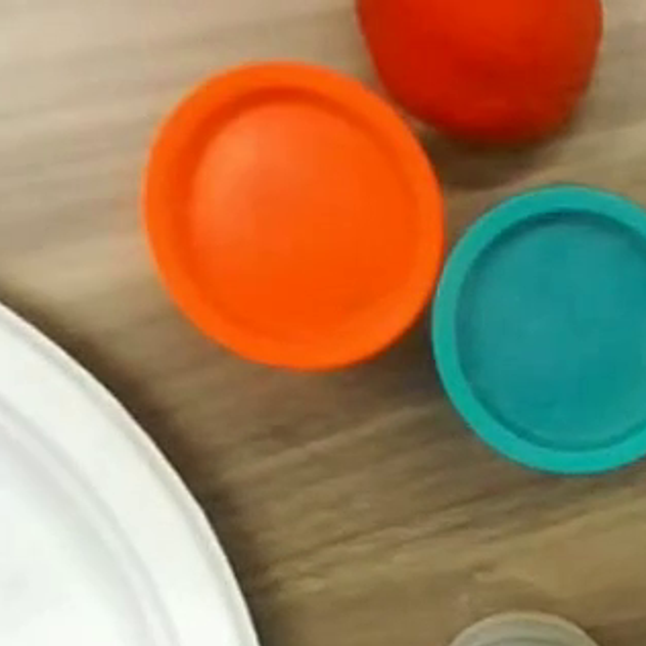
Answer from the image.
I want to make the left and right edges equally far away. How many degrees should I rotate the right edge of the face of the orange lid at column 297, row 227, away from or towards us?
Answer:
turn it 10 degrees away from us
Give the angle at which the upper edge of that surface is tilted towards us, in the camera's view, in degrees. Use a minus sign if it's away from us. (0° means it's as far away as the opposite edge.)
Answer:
-3
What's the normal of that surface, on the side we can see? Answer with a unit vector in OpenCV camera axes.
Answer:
[-0.17, 0.00, -0.99]
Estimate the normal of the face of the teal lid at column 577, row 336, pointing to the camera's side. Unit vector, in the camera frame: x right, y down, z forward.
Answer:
[-0.13, 0.07, -0.99]
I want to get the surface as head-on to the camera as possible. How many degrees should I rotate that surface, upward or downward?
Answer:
turn it 4 degrees up
